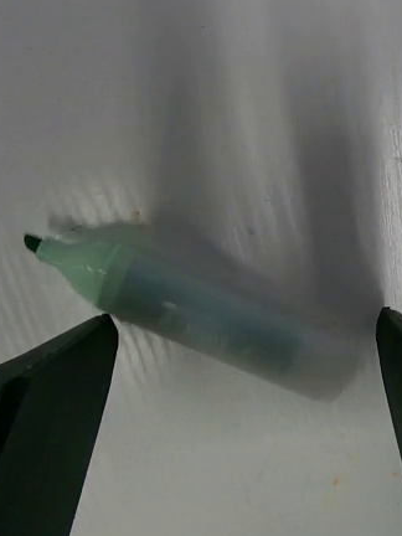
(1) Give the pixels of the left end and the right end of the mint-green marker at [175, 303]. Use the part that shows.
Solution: [26, 234] and [316, 367]
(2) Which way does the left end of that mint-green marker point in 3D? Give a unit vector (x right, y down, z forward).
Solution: [-0.89, -0.43, -0.13]
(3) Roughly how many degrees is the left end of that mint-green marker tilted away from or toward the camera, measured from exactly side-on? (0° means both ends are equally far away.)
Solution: Toward the camera by 7 deg.
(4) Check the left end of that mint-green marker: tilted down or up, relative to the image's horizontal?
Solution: Up.
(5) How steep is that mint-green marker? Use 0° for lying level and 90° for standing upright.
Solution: 5 deg.
